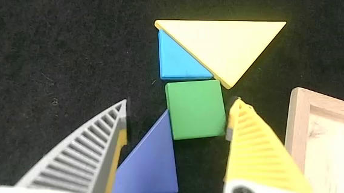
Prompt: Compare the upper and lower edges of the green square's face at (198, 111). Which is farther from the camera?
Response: Upper

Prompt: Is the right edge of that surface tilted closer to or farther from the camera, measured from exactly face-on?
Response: Farther

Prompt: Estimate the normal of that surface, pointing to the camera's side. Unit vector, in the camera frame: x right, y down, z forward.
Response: (0.21, -0.20, -0.96)

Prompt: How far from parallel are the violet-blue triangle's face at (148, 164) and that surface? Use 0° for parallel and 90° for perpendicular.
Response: 1 degree

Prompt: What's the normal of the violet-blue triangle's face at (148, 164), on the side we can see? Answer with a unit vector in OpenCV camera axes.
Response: (0.21, -0.21, -0.96)

